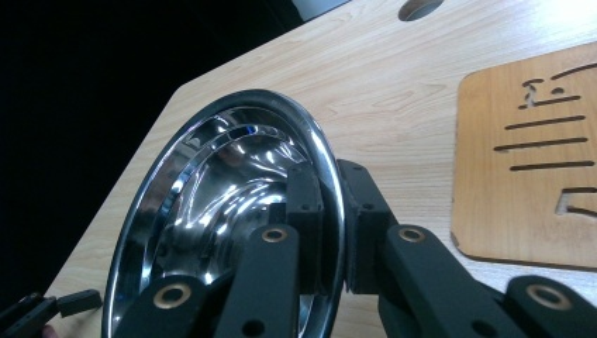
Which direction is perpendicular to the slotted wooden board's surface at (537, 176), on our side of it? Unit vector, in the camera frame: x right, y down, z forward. (-0.57, -0.54, -0.62)
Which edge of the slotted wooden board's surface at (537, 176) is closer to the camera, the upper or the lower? Lower
